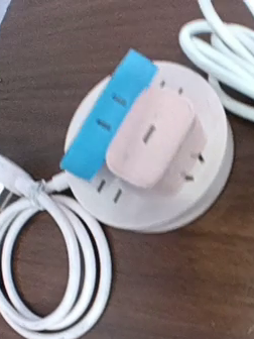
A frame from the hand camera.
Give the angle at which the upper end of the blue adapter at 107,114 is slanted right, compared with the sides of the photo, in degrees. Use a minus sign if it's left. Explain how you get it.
Ends: upper 144,56; lower 74,175
Result: 31
